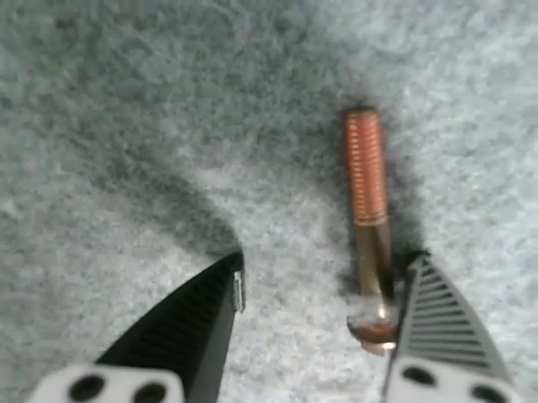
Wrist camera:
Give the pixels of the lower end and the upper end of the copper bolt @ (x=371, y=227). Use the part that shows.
(x=384, y=353) and (x=360, y=109)
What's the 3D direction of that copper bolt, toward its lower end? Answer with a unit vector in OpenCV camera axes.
x=0.18, y=0.92, z=0.35
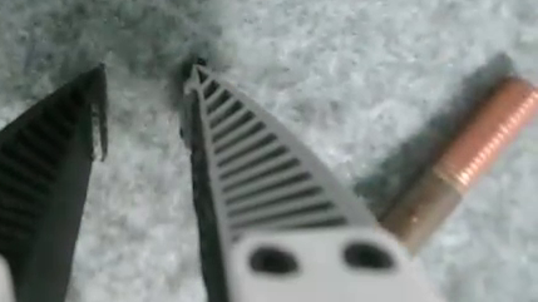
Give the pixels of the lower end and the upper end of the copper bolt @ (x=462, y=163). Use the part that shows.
(x=398, y=241) and (x=527, y=82)
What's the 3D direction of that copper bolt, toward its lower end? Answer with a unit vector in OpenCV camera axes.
x=-0.65, y=0.76, z=0.00
